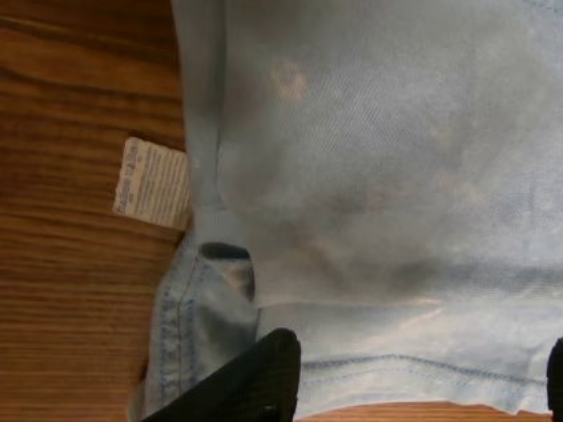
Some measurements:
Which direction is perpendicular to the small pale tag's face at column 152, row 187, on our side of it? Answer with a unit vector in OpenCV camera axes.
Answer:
(-0.08, 0.46, -0.88)
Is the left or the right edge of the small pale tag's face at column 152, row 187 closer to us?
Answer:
The right edge
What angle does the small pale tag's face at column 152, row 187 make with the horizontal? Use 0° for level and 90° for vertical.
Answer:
1 degree
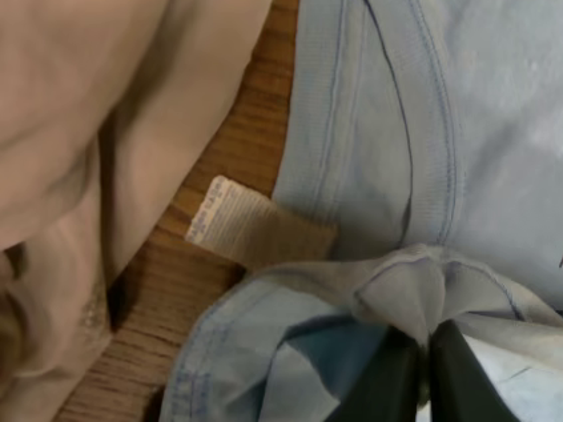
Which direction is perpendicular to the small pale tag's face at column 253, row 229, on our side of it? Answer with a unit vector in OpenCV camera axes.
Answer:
(-0.09, 0.19, -0.98)
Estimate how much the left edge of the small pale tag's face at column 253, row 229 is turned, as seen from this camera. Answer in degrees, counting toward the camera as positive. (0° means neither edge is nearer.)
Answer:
-9
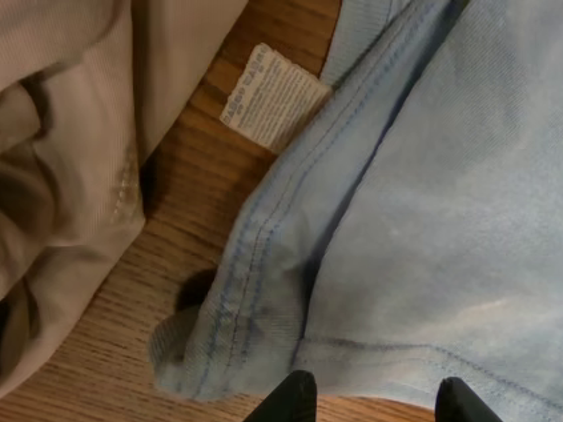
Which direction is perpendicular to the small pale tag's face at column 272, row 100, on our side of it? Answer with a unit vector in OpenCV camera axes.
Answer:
(-0.10, 0.26, -0.96)
